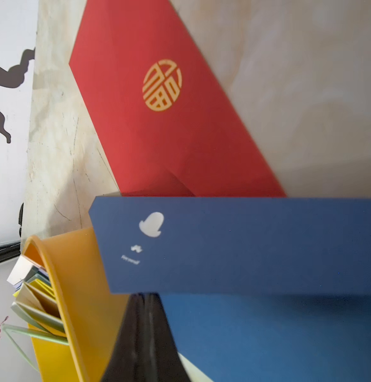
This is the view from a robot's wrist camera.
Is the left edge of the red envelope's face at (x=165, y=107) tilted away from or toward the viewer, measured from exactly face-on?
away from the viewer
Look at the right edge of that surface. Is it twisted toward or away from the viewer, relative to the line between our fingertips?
toward the viewer
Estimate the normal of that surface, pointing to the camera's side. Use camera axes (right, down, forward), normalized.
x=-0.62, y=0.20, z=-0.76
